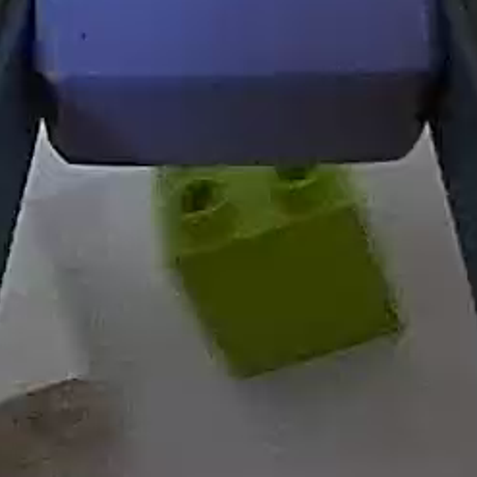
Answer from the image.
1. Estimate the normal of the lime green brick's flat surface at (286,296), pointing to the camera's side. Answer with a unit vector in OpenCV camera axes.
(0.14, 0.74, -0.66)
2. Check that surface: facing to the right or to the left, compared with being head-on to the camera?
right
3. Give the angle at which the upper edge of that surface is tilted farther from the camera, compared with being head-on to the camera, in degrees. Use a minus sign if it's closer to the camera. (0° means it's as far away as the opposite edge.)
-51
